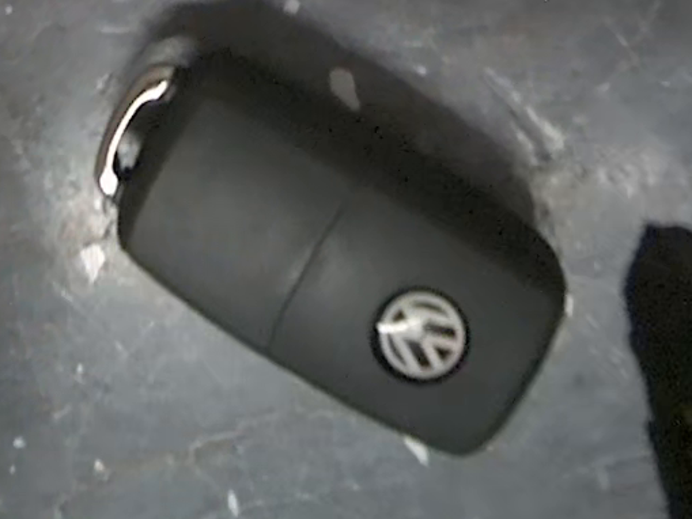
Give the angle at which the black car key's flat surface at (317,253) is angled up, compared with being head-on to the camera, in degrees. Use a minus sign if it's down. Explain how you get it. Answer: Normal (right, down, forward): (-0.01, 0.50, -0.87)
Result: -30
